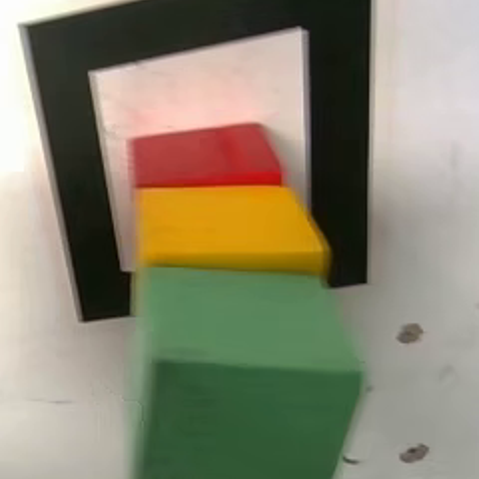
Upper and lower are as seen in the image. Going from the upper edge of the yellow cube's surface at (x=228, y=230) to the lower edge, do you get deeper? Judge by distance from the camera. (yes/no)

no

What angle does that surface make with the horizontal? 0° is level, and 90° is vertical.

89 deg

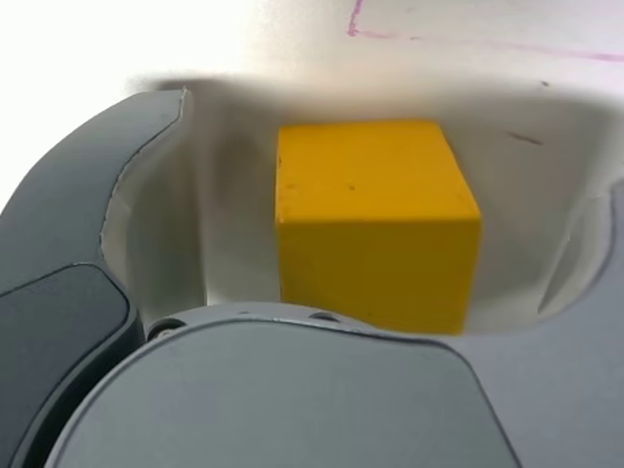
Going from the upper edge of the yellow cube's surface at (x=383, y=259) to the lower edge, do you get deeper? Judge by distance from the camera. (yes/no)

yes

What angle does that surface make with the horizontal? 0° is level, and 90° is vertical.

6 deg

